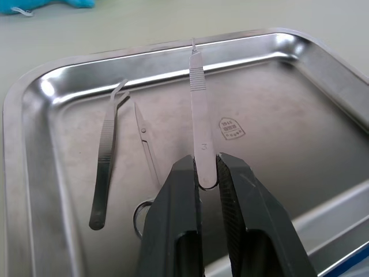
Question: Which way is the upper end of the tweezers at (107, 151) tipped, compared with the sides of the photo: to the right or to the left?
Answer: right

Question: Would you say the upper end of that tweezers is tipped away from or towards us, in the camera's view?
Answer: away

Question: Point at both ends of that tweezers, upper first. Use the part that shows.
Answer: (118, 77) and (95, 229)

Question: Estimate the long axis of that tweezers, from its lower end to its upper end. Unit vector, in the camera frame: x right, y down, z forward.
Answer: x=-0.09, y=-0.77, z=0.63

